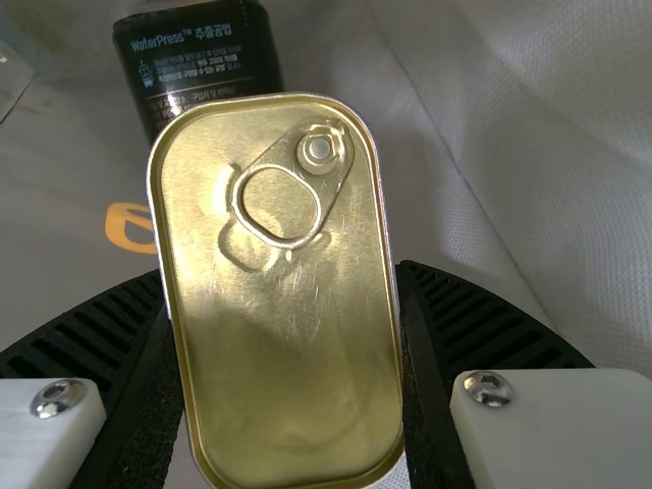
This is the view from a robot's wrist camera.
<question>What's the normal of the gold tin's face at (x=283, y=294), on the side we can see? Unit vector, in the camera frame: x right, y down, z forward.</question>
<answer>x=0.07, y=0.03, z=-1.00</answer>
